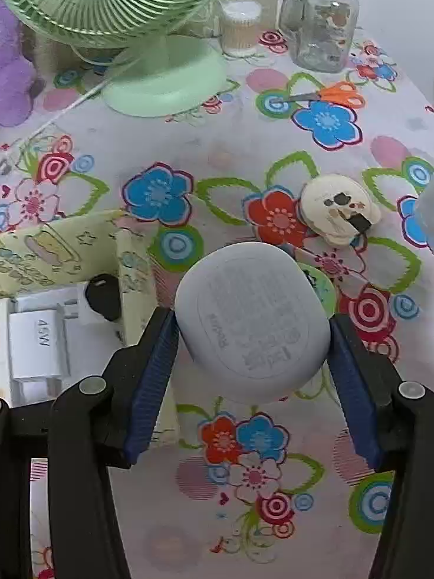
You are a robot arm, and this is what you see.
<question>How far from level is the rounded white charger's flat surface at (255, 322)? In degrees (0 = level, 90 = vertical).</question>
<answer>7°</answer>
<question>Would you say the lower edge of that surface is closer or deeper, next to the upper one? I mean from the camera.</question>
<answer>closer</answer>
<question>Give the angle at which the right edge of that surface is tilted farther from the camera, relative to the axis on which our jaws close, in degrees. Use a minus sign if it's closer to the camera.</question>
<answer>-1</answer>
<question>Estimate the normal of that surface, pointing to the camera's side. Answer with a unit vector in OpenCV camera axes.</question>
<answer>(-0.09, -0.24, -0.97)</answer>
